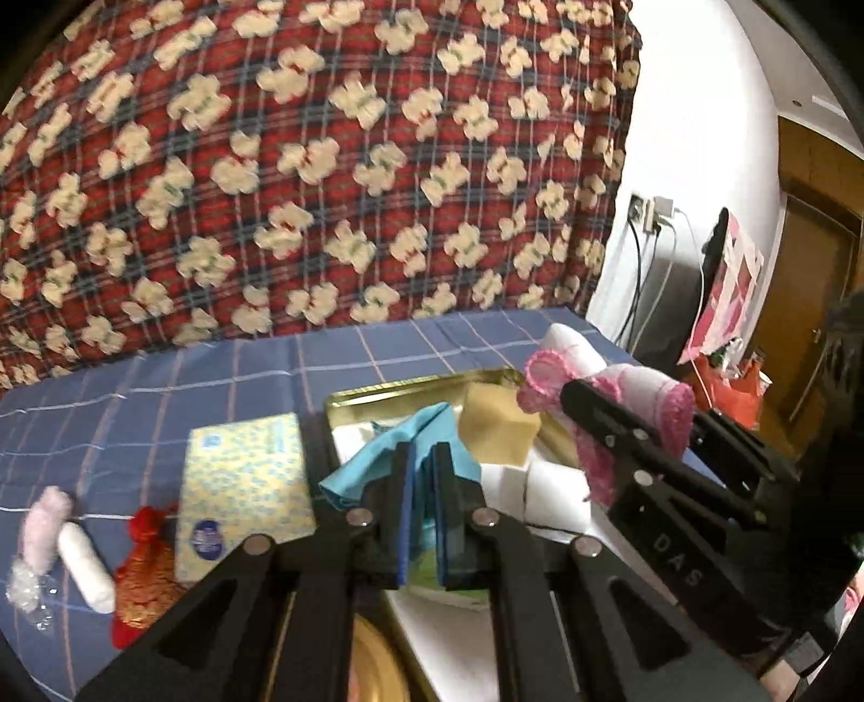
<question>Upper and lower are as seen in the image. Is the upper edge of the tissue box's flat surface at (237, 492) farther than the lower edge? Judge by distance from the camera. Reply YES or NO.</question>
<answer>YES</answer>
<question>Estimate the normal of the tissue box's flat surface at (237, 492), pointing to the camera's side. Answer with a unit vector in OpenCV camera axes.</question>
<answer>x=0.11, y=-0.85, z=-0.52</answer>
